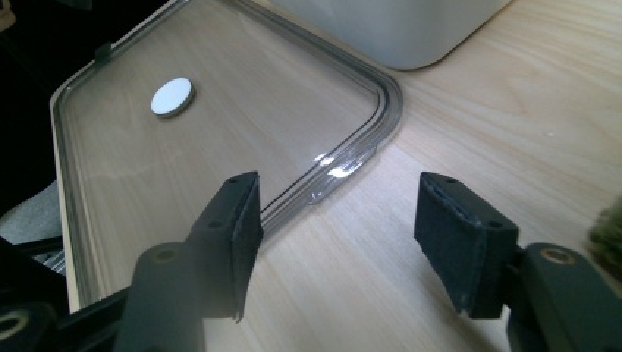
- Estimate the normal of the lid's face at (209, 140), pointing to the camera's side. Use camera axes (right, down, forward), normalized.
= [-0.35, -0.50, -0.79]
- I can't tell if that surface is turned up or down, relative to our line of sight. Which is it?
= Up.
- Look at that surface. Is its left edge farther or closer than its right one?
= Farther.
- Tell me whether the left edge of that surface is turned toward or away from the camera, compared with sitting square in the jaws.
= Away from the camera.
